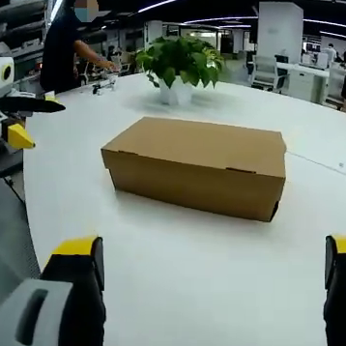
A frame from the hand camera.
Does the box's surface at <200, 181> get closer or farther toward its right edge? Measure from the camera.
Closer.
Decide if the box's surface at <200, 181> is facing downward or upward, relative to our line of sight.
Down.
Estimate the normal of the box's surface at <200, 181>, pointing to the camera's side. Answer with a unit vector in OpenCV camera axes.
[-0.40, 0.57, -0.72]
